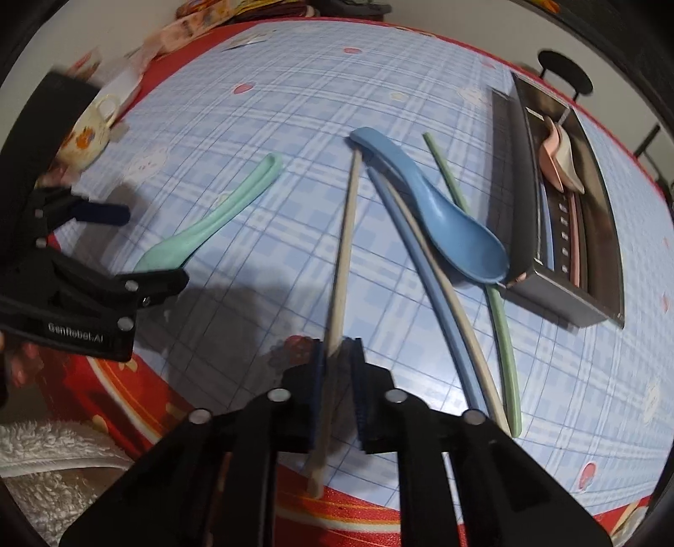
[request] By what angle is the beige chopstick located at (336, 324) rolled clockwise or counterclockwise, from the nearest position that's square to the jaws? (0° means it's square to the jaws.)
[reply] 8 degrees clockwise
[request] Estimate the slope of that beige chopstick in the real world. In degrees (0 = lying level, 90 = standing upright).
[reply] 0 degrees
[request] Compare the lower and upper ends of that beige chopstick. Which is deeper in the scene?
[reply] the upper end
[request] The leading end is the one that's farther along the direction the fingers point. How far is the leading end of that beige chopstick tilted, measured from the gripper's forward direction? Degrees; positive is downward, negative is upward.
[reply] -57
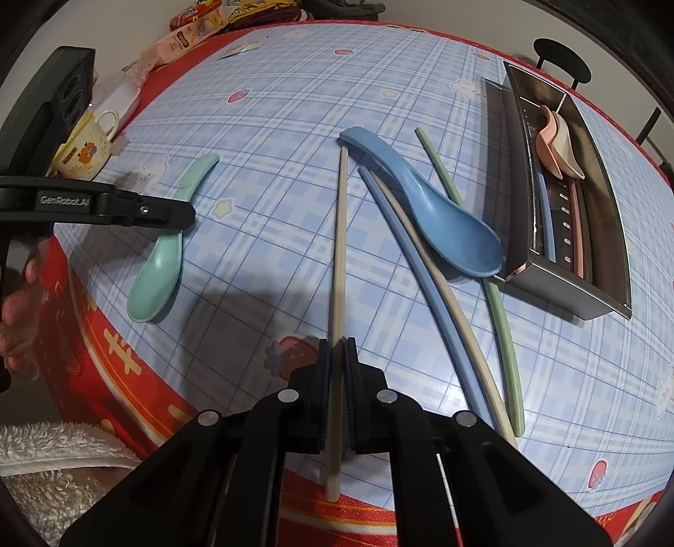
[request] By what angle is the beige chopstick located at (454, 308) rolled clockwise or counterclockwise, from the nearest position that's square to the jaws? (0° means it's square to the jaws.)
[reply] 27 degrees counterclockwise
